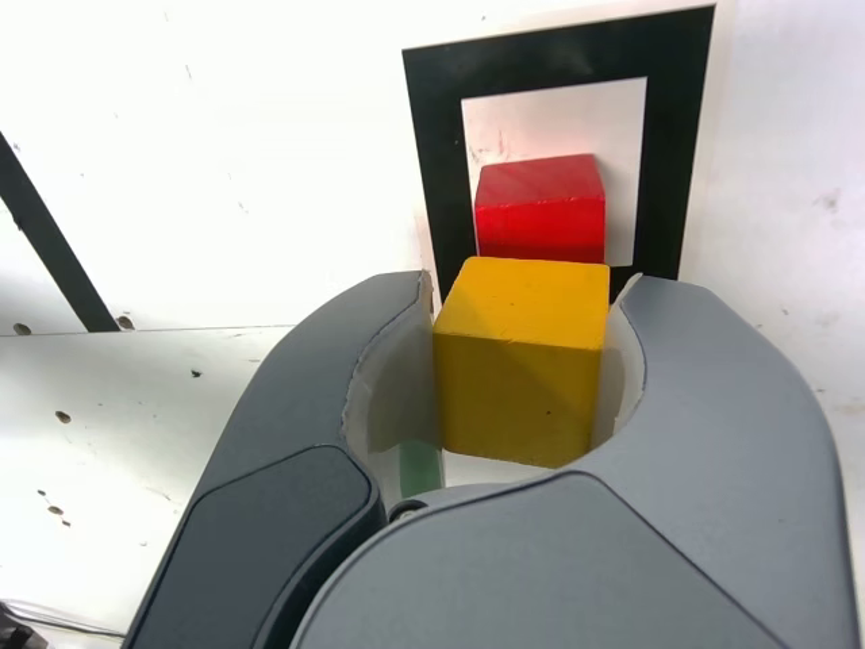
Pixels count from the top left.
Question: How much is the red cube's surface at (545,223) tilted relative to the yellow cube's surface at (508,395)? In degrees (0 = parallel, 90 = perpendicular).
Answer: 12 degrees

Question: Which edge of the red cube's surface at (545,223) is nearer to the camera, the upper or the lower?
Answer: upper

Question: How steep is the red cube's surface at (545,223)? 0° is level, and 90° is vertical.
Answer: 2 degrees

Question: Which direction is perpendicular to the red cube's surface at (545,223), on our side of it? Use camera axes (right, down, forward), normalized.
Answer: (-0.14, 0.55, -0.83)

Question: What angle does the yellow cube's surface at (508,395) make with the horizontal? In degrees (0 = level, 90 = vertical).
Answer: 14 degrees

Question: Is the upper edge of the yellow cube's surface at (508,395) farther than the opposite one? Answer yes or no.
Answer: no

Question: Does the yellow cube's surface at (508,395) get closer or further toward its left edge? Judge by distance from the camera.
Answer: further

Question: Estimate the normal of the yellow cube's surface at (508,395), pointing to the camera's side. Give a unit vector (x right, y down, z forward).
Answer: (-0.27, 0.39, -0.88)

